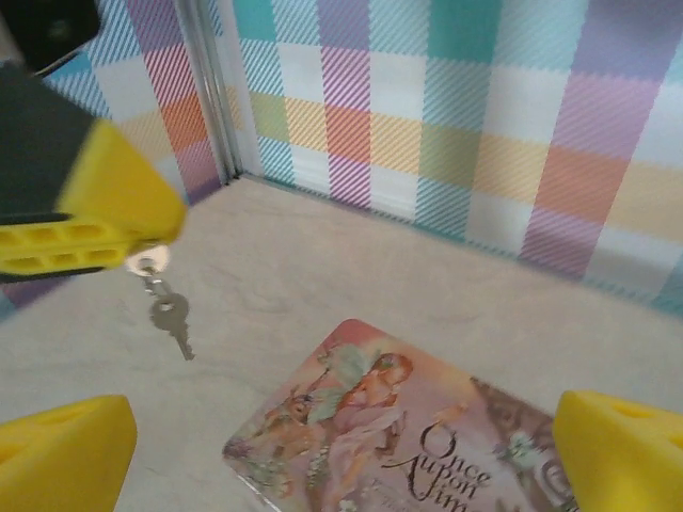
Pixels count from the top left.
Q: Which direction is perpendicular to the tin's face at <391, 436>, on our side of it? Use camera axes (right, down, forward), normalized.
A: x=-0.05, y=-0.77, z=-0.64
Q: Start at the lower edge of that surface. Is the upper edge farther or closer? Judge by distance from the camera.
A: farther
